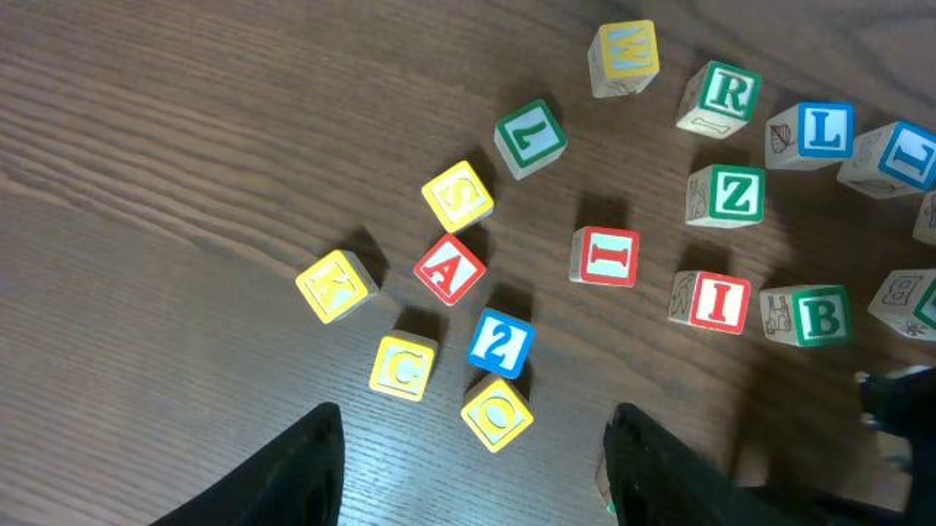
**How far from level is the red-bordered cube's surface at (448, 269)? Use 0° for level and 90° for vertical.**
1 degree

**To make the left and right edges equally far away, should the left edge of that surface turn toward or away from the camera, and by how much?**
turn it 4 degrees toward the camera

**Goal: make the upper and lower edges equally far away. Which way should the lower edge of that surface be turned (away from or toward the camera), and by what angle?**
0 degrees

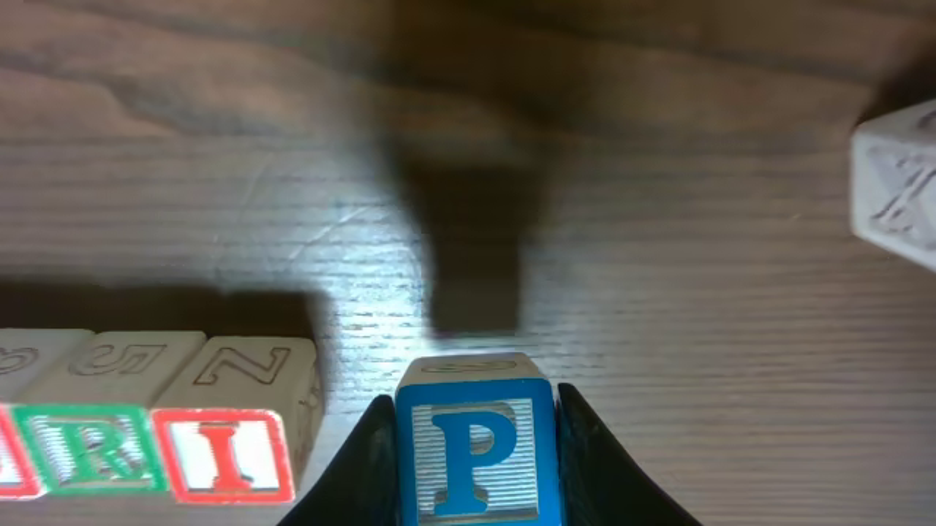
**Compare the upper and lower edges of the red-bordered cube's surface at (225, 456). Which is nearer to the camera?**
the upper edge

